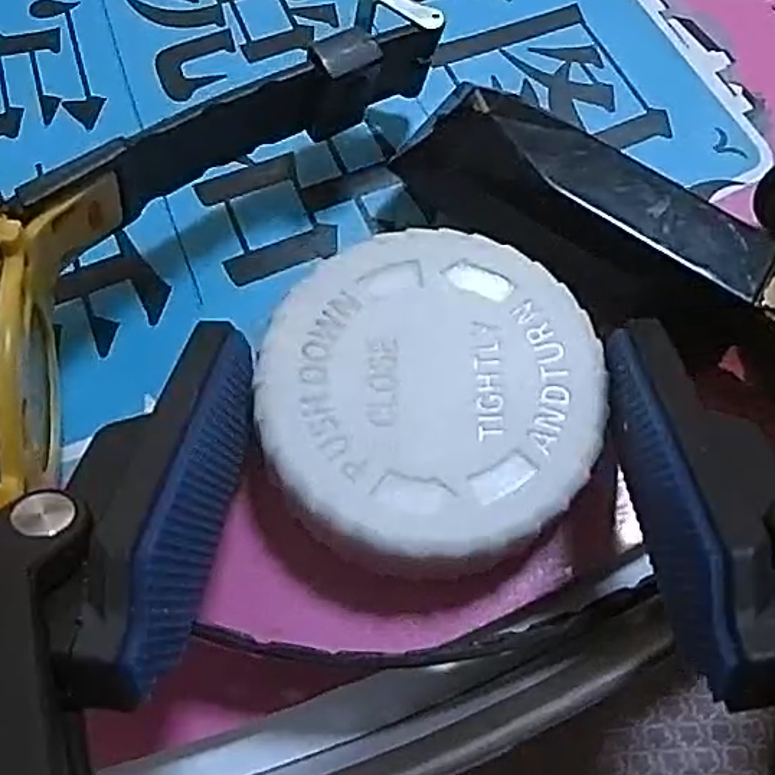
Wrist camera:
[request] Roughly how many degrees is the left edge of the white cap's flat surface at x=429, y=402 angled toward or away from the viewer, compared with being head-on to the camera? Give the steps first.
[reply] Normal (right, down, forward): [0.06, -0.21, -0.98]
Result: 6 degrees toward
